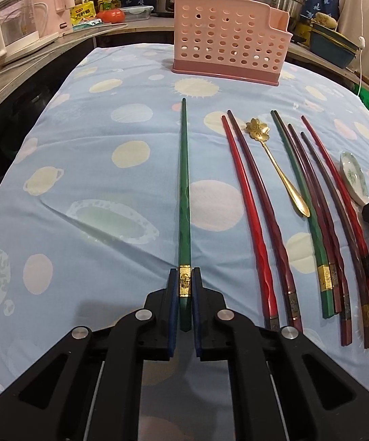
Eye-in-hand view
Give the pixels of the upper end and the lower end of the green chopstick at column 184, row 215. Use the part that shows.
column 183, row 98 and column 185, row 331

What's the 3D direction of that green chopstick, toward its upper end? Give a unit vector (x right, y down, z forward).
(-0.01, -0.86, 0.50)

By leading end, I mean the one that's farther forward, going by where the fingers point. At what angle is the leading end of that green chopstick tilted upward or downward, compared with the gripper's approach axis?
44° up

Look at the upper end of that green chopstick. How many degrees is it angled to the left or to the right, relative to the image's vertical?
0°

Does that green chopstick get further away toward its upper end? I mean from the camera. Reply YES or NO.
YES

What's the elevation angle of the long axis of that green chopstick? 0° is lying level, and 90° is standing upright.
2°

